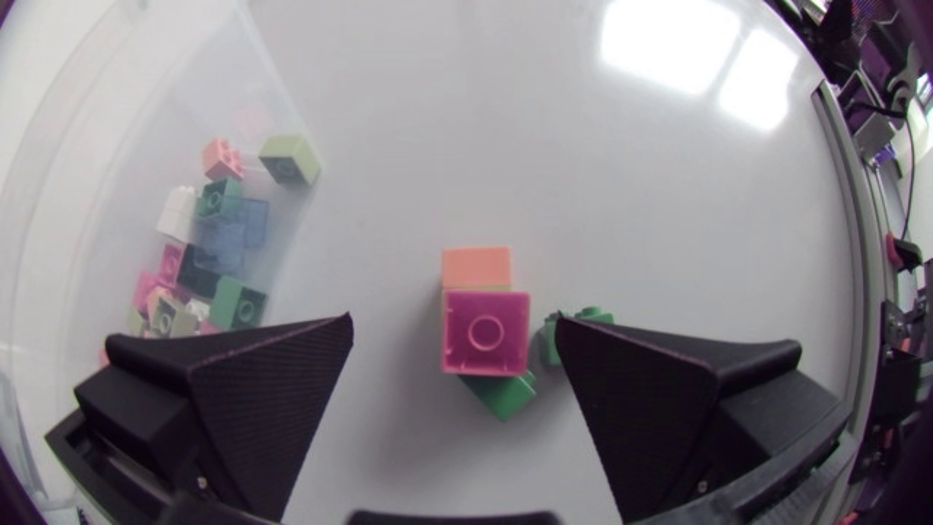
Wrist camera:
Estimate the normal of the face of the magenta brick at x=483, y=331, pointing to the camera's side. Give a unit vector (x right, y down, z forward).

[-0.07, -0.04, -1.00]

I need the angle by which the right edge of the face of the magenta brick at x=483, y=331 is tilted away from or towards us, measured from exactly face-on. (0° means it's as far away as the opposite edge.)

1 deg towards us.

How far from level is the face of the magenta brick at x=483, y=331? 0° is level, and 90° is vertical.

14 deg.

